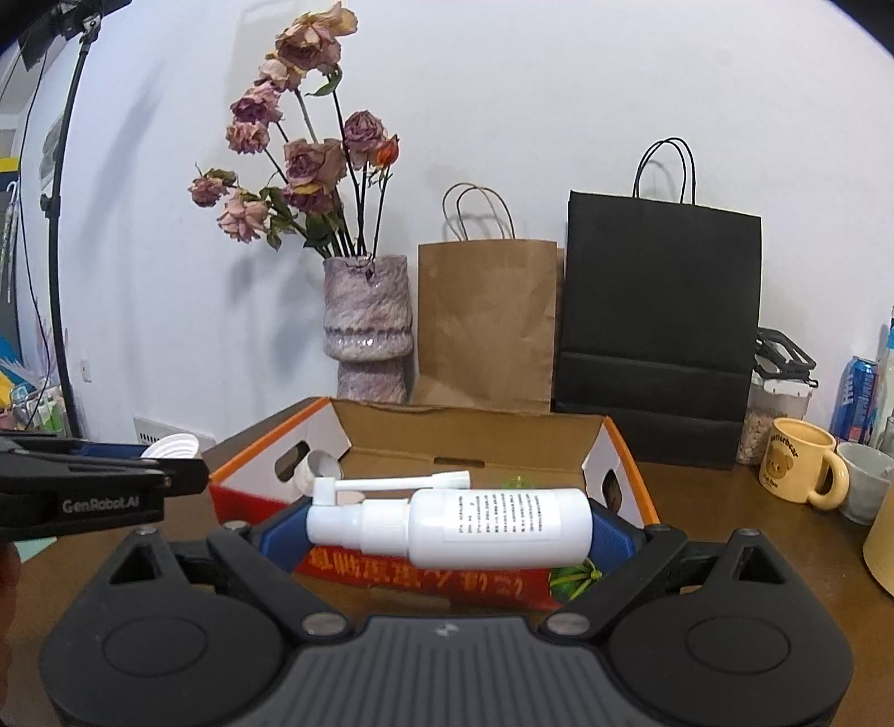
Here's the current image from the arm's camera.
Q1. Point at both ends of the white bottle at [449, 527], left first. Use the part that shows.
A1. [307, 515] and [592, 530]

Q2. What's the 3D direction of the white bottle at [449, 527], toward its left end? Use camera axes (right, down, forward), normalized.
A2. (-0.99, -0.01, 0.10)

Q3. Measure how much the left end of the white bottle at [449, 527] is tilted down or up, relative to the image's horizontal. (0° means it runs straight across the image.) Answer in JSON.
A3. {"direction": "up", "degrees": 3}

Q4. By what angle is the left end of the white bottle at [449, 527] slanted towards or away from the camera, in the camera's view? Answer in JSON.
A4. {"direction": "away", "degrees": 5}

